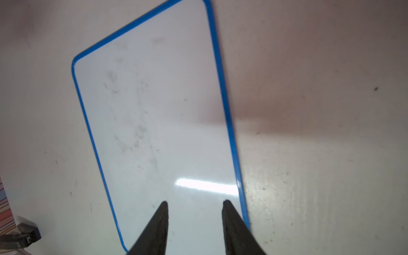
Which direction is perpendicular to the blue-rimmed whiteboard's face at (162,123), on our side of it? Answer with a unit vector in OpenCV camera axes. x=-0.30, y=0.19, z=-0.93
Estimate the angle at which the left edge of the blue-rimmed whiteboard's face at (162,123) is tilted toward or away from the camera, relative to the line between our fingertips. away from the camera by 20 degrees
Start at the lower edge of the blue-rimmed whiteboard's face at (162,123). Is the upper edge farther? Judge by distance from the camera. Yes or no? no
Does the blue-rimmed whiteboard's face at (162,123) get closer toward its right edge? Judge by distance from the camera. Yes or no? yes
